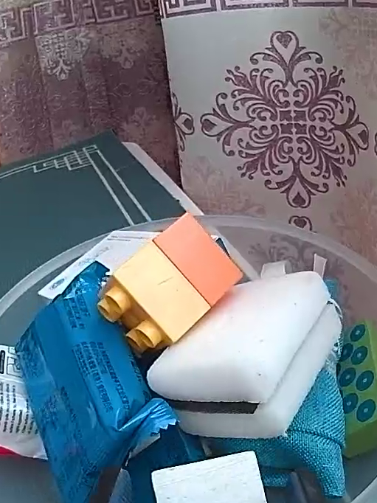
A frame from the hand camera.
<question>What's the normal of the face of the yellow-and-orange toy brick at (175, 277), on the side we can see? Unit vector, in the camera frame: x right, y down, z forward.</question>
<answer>[0.34, -0.31, -0.89]</answer>
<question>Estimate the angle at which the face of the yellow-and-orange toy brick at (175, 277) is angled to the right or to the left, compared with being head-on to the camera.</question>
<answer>right by 19 degrees</answer>
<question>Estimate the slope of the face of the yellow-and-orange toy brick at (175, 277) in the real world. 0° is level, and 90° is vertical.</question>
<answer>47 degrees</answer>
